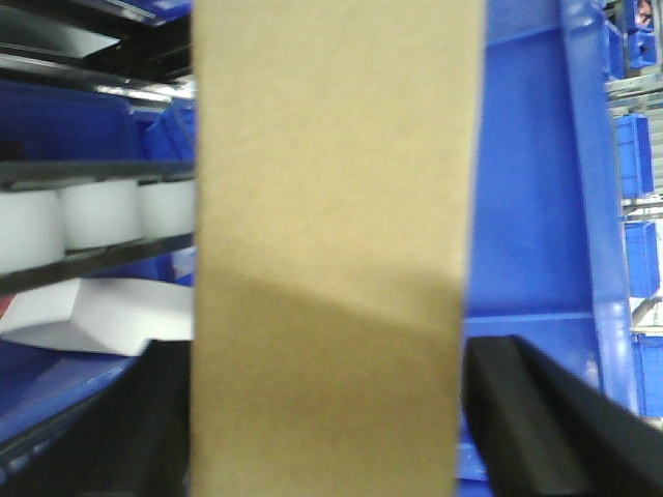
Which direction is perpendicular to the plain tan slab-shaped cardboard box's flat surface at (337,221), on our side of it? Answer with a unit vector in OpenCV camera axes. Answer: [-0.11, 0.08, -0.99]
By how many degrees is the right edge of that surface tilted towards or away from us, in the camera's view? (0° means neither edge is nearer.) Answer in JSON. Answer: {"direction": "towards", "degrees": 5}
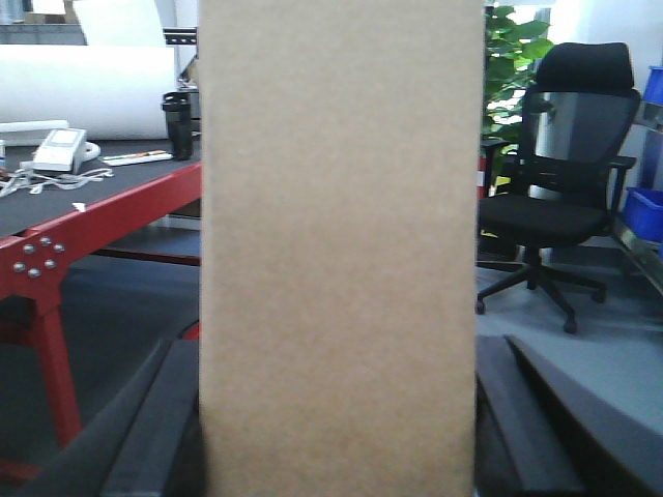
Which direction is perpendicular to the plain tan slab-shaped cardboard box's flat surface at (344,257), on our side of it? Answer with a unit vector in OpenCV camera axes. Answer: [0.02, 0.07, -1.00]
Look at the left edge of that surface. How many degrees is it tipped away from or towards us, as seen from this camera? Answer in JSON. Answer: {"direction": "towards", "degrees": 2}
